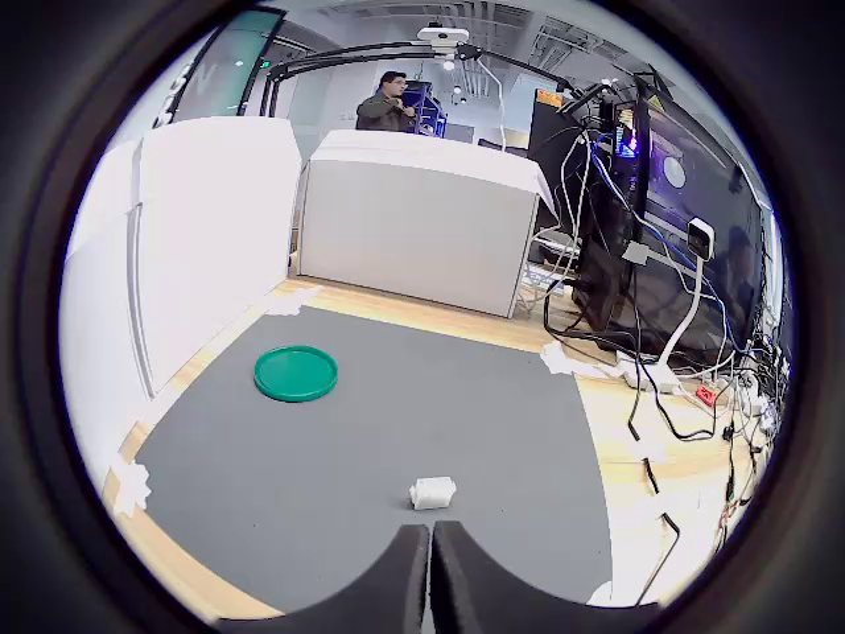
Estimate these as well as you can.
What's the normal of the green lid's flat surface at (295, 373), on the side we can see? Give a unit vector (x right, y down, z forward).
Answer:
[0.16, -0.89, -0.43]
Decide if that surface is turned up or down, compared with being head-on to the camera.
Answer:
up
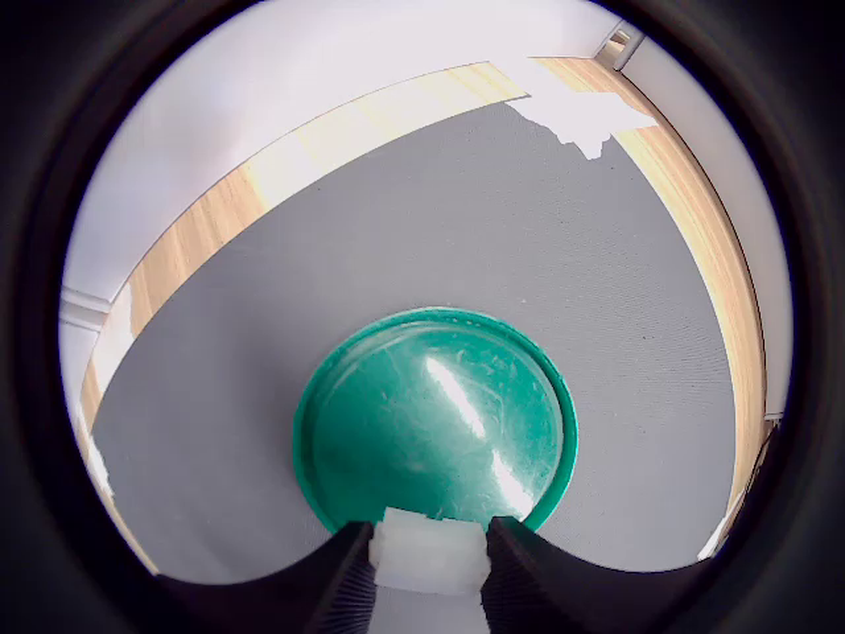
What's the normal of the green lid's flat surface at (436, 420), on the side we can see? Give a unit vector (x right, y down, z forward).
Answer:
[0.07, -0.14, -0.99]
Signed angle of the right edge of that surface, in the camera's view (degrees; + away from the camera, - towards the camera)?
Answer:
6
